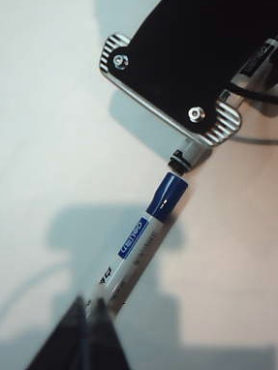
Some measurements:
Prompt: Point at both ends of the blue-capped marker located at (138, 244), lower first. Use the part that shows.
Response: (96, 319) and (177, 176)

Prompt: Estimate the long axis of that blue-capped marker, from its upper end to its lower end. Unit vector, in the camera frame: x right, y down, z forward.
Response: (-0.50, 0.86, -0.01)

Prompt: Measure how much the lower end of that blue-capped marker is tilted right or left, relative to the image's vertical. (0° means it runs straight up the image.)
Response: 29° left.

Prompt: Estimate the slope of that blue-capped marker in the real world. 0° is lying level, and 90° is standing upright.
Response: 3°.

